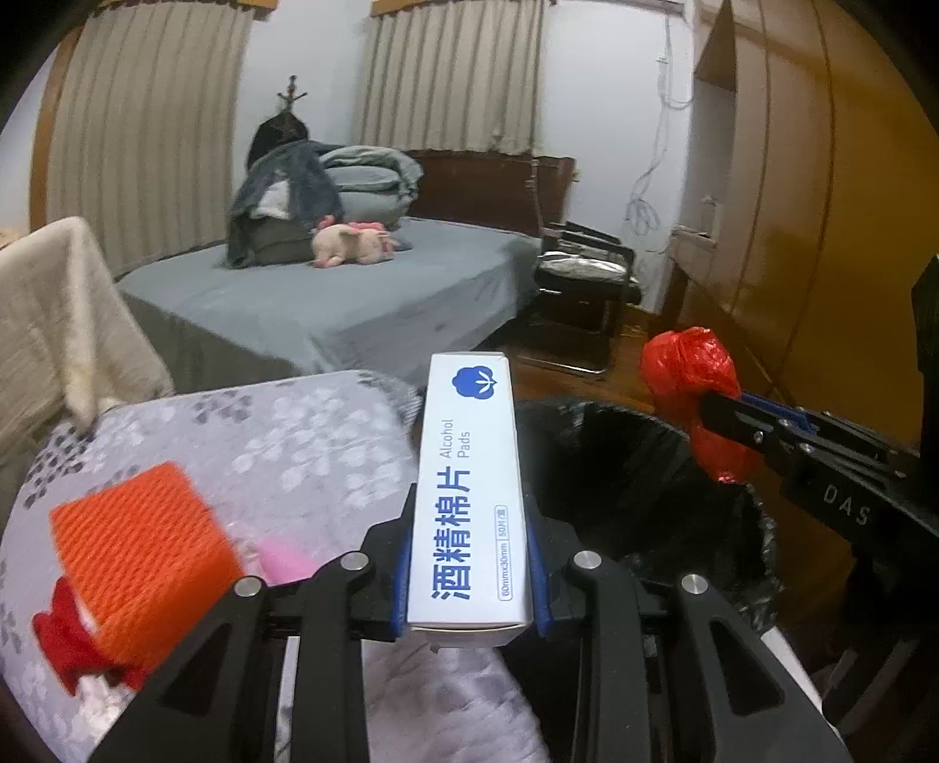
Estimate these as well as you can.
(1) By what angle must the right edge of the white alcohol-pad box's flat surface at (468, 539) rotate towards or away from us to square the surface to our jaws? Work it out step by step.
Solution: Normal (right, down, forward): x=0.04, y=-0.75, z=-0.66
Line between the fingertips: x=1.00, y=0.01, z=0.01
Result: turn it towards us by 1°
